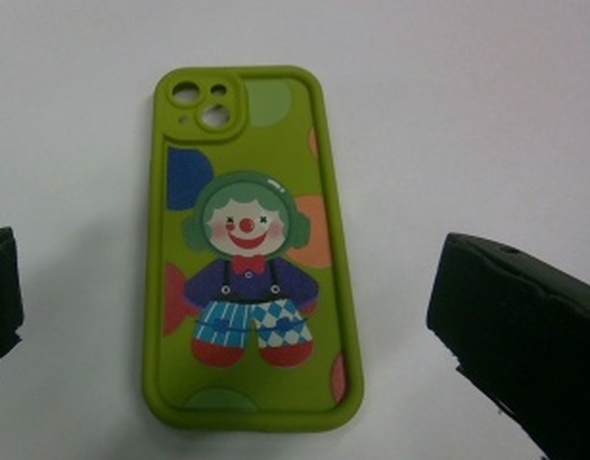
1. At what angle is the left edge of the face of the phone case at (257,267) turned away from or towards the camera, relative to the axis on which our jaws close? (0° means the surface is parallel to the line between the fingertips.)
Away by 2°
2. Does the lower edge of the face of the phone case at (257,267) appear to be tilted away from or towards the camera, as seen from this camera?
Towards
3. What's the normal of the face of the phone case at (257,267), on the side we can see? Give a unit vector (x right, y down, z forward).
(0.20, -0.37, -0.91)
